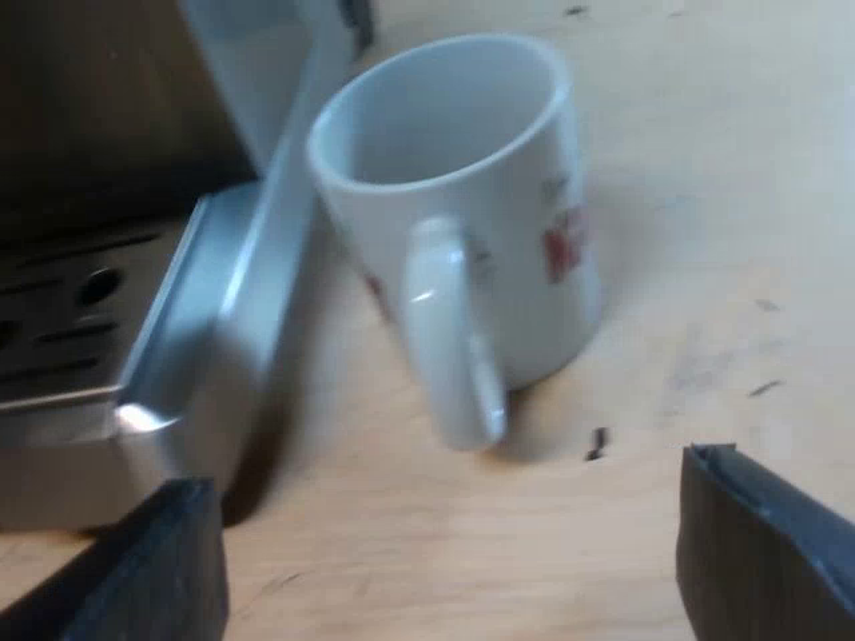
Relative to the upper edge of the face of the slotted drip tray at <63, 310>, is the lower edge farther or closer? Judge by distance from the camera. closer
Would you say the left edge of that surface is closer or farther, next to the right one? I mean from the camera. farther
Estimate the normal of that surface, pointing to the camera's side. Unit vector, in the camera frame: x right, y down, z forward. [-0.28, -0.69, -0.66]
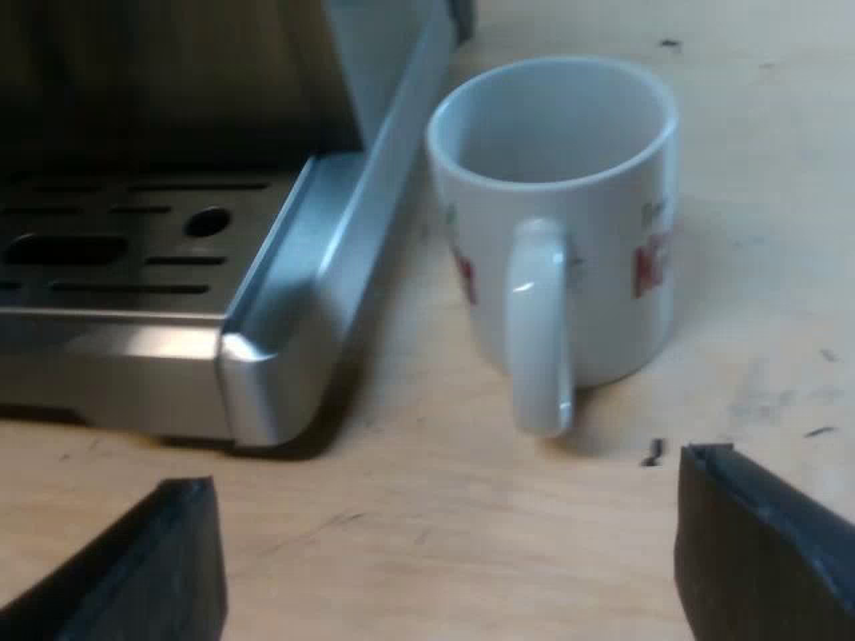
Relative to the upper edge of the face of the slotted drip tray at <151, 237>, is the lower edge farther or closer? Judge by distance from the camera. closer
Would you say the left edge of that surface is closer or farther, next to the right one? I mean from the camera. farther
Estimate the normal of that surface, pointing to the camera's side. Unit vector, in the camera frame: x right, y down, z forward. [-0.17, -0.72, -0.67]
